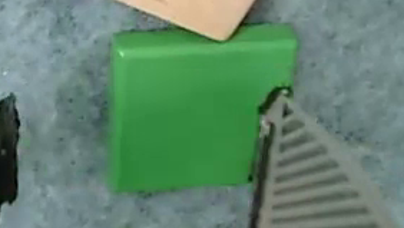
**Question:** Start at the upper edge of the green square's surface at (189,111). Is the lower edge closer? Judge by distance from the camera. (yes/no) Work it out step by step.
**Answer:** Normal (right, down, forward): (0.27, 0.55, -0.79)
Result: No

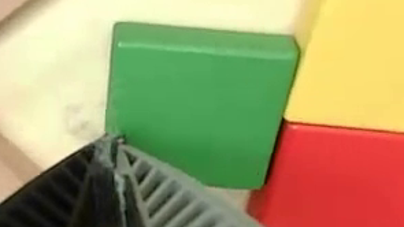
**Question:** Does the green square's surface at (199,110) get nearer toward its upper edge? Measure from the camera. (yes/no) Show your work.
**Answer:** Normal (right, down, forward): (0.08, 0.60, -0.80)
Result: Yes

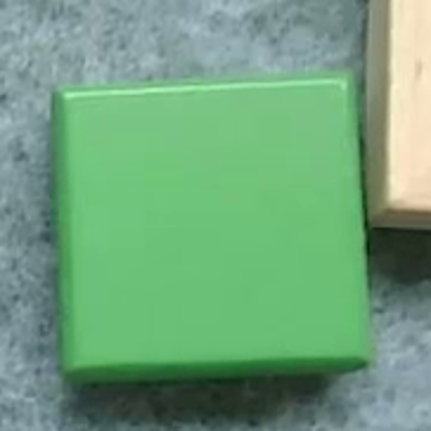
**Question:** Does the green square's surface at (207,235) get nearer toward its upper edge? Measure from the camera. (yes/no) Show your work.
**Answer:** Normal (right, down, forward): (0.17, -0.25, -0.95)
Result: No

